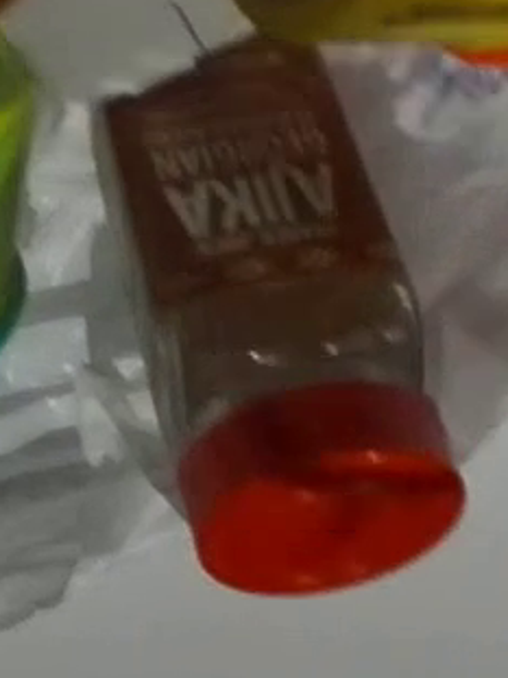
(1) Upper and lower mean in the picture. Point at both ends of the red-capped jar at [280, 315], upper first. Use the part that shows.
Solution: [218, 51] and [344, 587]
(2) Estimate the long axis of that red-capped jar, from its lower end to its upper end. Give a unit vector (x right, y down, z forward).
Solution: x=-0.19, y=-0.89, z=0.42
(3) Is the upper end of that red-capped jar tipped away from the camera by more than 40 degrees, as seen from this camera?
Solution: No
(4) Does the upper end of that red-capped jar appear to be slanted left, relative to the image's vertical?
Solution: Yes
